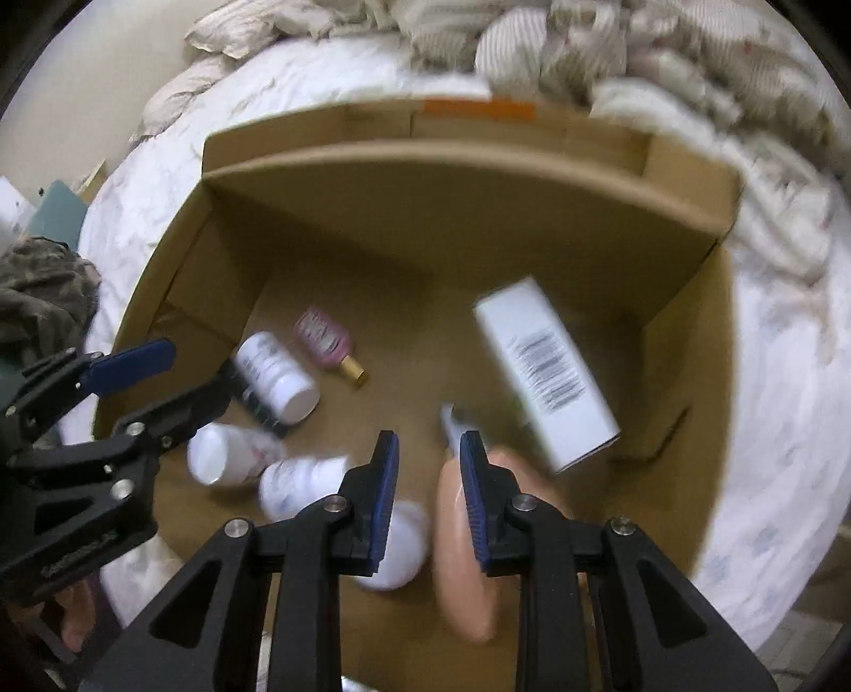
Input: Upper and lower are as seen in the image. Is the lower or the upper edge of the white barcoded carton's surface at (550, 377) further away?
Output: upper
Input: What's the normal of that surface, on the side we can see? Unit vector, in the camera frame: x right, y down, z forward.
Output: x=-0.21, y=-0.30, z=-0.93
